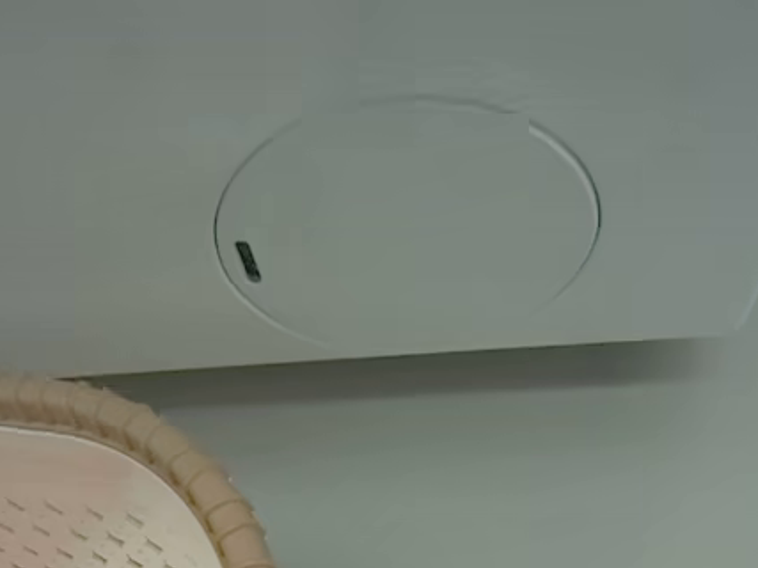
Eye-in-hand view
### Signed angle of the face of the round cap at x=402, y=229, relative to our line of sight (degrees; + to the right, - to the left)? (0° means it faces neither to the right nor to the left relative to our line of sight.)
-4

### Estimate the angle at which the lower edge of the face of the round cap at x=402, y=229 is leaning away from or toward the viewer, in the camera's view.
Away from the viewer by 48°.

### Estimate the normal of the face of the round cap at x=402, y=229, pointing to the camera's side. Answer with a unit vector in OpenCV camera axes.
x=-0.06, y=0.78, z=-0.63

